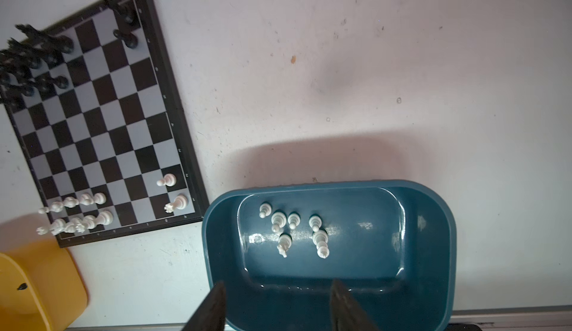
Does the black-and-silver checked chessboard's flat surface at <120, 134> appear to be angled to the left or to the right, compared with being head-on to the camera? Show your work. Normal (right, down, forward): x=-0.13, y=0.12, z=-0.98
Result: left
